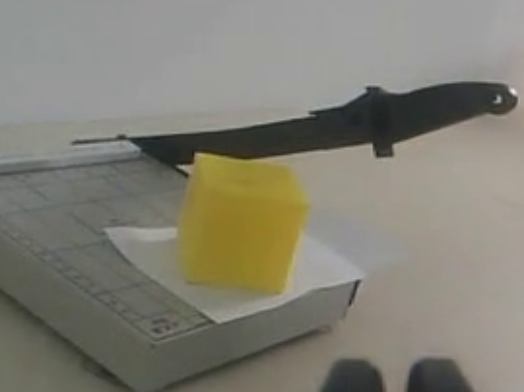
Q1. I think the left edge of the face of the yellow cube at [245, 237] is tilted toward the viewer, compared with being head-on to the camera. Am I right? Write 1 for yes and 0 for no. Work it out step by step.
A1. Normal (right, down, forward): (0.16, 0.41, -0.90)
Result: 1

